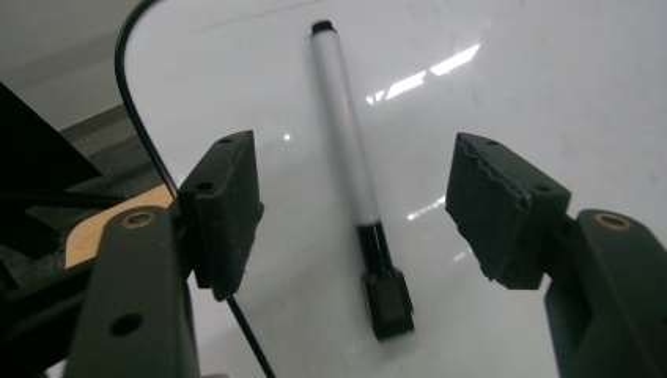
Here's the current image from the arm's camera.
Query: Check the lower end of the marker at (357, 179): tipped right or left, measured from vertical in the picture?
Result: right
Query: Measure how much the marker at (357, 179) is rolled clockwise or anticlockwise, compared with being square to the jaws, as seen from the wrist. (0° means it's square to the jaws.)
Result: anticlockwise by 15 degrees
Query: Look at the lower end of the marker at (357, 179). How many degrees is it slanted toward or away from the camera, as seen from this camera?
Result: away by 3 degrees
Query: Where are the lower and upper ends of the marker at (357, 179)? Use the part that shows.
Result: (396, 336) and (318, 21)
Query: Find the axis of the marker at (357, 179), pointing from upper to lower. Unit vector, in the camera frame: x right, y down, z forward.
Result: [0.25, 0.97, 0.05]
